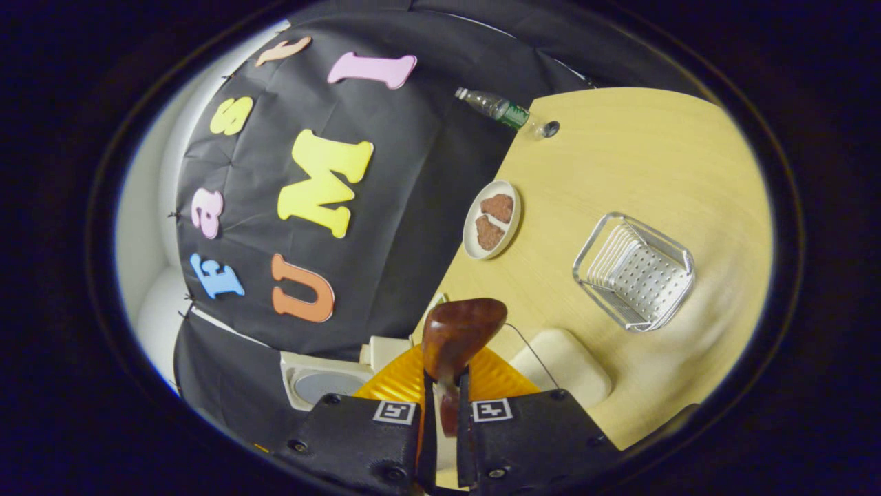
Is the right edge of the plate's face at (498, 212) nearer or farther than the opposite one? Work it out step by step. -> Normal (right, down, forward): (-0.90, -0.23, -0.37)
Result: Nearer.
